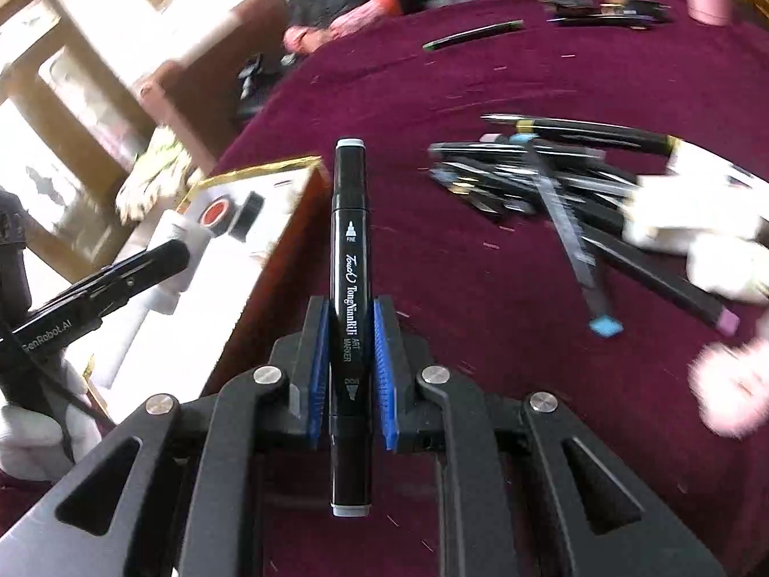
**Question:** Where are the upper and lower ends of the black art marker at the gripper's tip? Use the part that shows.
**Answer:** (351, 139) and (351, 517)

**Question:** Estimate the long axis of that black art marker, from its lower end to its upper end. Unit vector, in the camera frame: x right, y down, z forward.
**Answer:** [-0.03, -0.97, 0.22]

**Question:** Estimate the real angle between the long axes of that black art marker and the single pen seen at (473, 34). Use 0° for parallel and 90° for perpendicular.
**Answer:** 83 degrees

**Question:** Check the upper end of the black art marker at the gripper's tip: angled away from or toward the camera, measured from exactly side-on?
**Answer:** Away

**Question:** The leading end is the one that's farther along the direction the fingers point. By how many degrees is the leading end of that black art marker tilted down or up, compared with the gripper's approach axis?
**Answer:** 51 degrees up

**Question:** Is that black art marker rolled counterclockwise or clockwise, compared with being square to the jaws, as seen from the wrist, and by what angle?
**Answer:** 0 degrees

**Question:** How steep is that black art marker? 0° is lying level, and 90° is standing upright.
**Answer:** 17 degrees

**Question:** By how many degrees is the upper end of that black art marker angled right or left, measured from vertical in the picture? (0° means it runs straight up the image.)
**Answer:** 0 degrees

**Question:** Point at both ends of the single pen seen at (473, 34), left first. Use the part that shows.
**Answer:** (423, 48) and (523, 23)

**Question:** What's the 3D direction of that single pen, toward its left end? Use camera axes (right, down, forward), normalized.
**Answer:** [-0.89, 0.01, 0.46]

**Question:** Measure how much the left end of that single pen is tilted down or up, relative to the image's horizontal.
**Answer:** 14 degrees down

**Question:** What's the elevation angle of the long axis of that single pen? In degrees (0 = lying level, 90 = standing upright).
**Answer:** 1 degree

